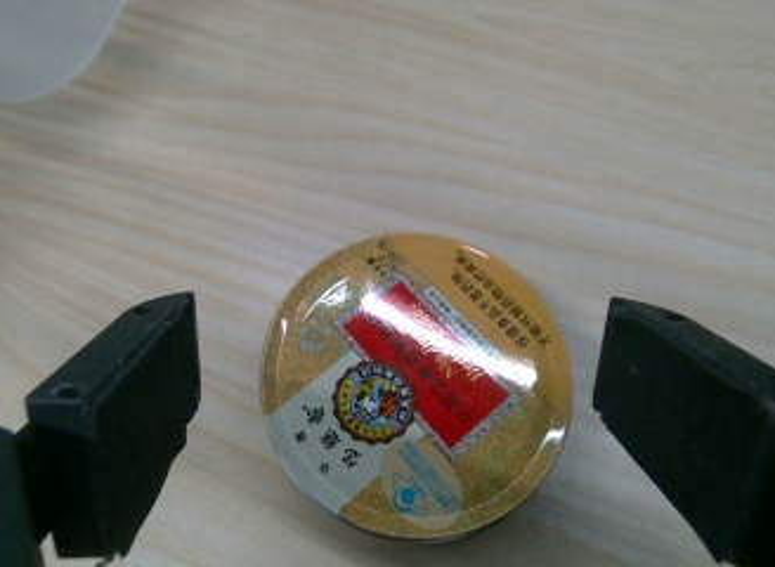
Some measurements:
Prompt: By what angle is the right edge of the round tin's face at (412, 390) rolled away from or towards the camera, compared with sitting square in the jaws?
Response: Towards by 3 deg

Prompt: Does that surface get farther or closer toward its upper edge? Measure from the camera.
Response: Farther

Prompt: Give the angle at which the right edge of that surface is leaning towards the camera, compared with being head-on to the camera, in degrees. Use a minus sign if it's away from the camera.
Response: -5

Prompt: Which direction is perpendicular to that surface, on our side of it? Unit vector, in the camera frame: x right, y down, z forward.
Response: (0.04, -0.41, -0.91)

